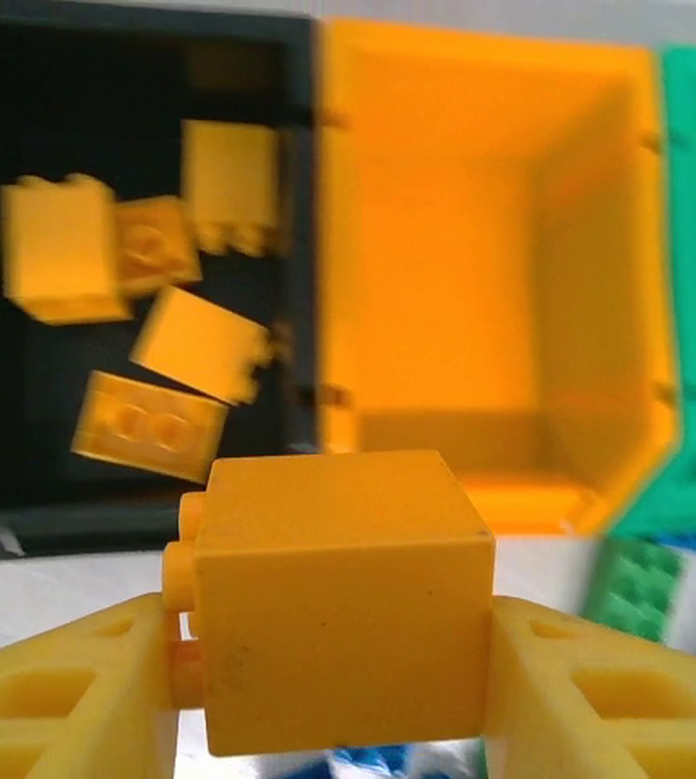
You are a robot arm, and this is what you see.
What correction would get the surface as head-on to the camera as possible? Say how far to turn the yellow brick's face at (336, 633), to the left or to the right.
Turn it to the left by 6°.
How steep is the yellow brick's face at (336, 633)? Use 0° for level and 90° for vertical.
17°.
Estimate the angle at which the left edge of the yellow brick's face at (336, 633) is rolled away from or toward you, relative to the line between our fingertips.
Toward me by 4°.
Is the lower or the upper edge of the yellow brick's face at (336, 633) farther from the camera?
The lower edge.
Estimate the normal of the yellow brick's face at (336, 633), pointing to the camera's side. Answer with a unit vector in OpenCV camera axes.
[0.10, 0.26, -0.96]
